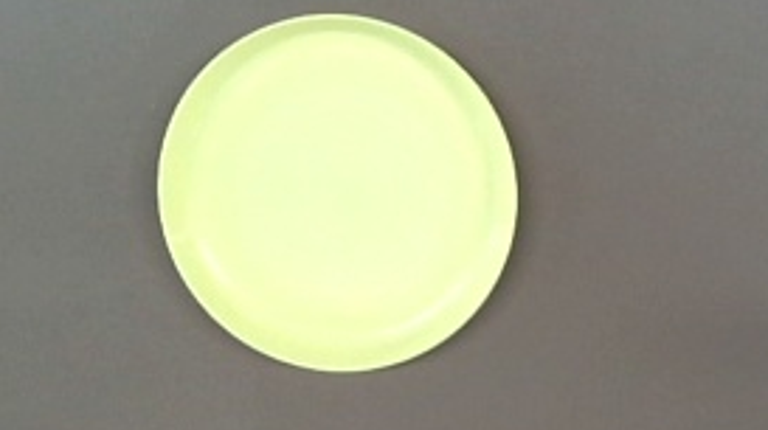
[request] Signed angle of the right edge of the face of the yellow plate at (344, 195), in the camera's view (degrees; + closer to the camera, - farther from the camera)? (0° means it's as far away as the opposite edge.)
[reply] 5
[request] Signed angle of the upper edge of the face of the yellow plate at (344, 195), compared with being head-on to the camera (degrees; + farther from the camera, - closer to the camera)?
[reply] -8
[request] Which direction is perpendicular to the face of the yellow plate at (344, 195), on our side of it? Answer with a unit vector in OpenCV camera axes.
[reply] (-0.06, 0.15, -0.99)
